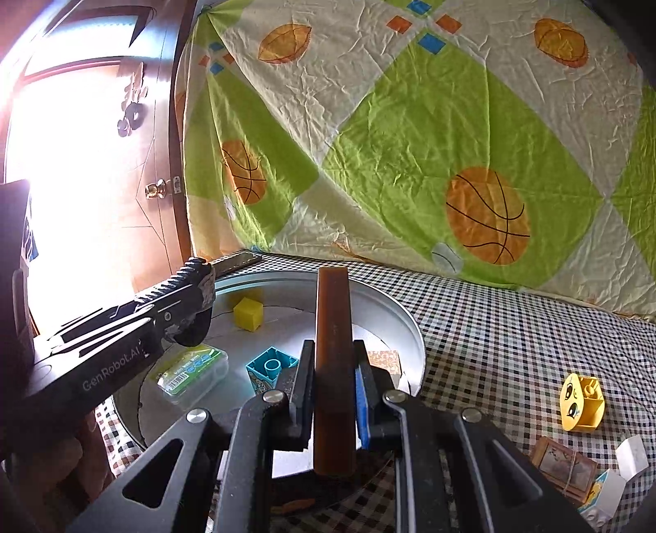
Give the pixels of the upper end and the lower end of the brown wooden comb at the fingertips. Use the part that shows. (333, 266) and (335, 478)
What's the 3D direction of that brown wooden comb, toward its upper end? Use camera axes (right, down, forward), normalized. (0.00, -0.83, 0.56)
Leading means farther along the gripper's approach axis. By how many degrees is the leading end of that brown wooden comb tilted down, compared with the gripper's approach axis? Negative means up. -45
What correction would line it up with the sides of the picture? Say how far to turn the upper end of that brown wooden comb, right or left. turn it right by 1°
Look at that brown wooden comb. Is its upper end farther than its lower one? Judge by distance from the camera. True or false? true
